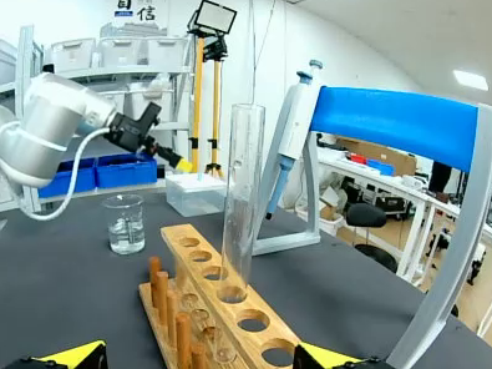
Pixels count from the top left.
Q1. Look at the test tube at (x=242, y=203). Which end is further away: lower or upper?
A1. lower

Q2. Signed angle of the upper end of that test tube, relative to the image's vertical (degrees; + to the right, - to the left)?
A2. 4

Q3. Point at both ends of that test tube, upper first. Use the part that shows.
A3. (x=247, y=104) and (x=233, y=303)

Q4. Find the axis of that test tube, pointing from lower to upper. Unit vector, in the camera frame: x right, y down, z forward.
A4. (0.07, -0.96, -0.27)

